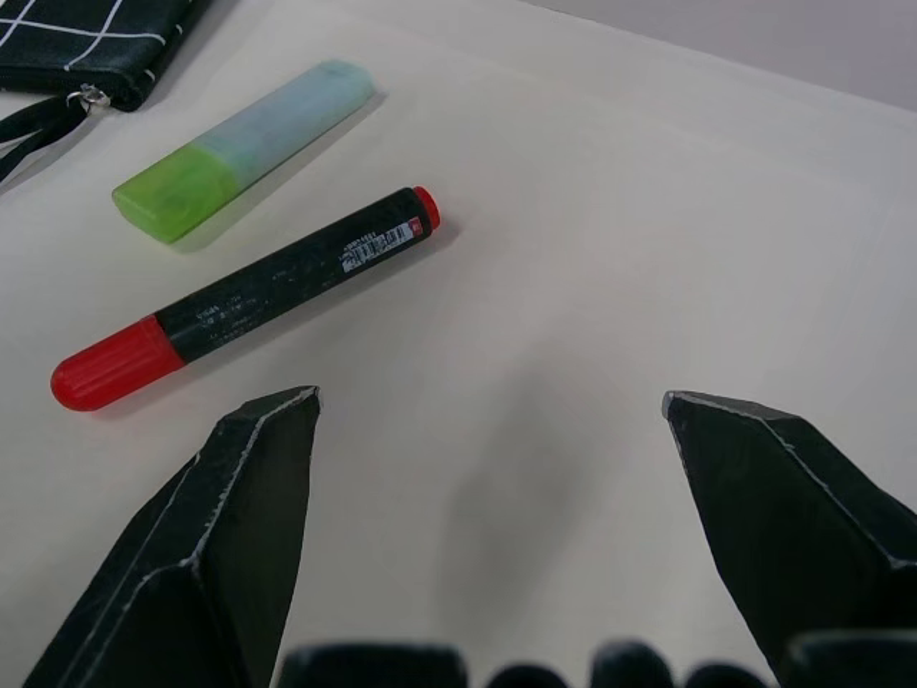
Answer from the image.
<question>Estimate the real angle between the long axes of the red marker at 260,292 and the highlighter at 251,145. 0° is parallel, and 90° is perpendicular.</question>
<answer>21°</answer>
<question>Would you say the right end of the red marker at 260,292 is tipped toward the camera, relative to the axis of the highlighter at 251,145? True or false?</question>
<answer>true</answer>
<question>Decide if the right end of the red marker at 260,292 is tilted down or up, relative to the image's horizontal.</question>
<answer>up</answer>
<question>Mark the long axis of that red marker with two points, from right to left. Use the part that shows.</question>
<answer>435,201 and 56,399</answer>
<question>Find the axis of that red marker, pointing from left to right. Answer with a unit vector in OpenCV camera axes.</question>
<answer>x=0.81, y=-0.50, z=0.31</answer>
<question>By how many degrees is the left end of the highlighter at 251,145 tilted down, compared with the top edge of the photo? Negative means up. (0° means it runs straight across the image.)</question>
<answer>34</answer>
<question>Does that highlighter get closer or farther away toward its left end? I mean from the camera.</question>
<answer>closer</answer>
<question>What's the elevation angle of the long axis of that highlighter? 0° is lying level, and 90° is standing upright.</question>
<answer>5°</answer>
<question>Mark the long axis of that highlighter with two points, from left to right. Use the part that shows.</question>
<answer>133,226 and 365,68</answer>
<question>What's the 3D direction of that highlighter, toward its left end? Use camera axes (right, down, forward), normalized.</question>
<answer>x=-0.54, y=0.67, z=-0.51</answer>
